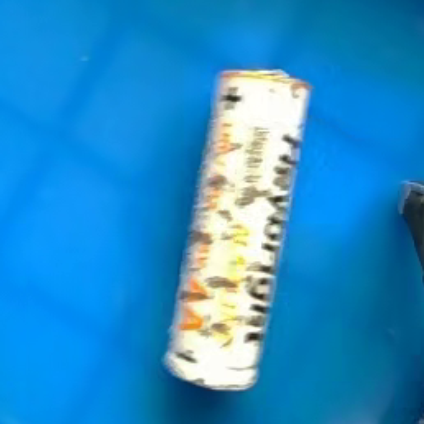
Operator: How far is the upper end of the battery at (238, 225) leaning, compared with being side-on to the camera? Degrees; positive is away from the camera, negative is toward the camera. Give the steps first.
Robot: Ends: upper (270, 70); lower (204, 386)
Axis, lower to upper (right, down, forward): [0.21, -0.98, -0.08]
Result: -5
